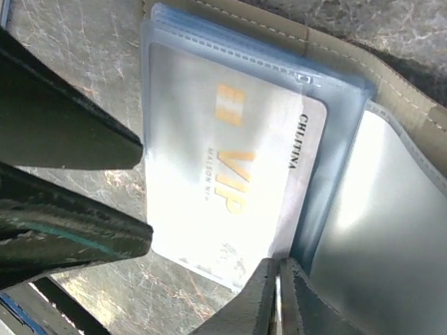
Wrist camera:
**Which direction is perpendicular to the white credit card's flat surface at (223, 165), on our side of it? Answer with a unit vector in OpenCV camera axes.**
(-0.53, 0.44, -0.73)

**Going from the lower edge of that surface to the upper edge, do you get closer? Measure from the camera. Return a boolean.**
true

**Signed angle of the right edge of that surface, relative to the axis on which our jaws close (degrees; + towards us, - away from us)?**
25

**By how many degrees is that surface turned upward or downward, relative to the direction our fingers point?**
16 deg upward

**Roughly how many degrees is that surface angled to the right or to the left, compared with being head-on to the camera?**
36 deg to the left

